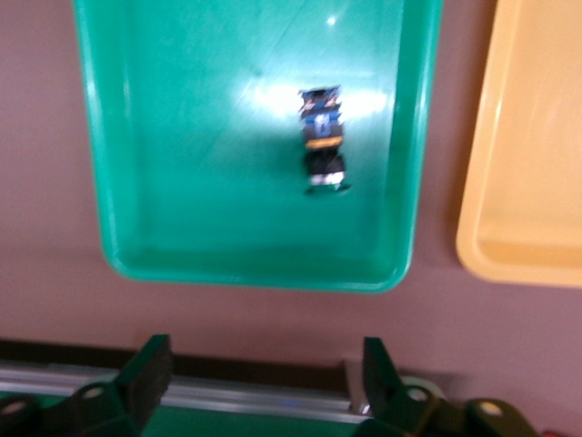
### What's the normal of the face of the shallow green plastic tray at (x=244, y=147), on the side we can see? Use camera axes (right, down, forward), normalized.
x=-0.06, y=0.25, z=-0.97

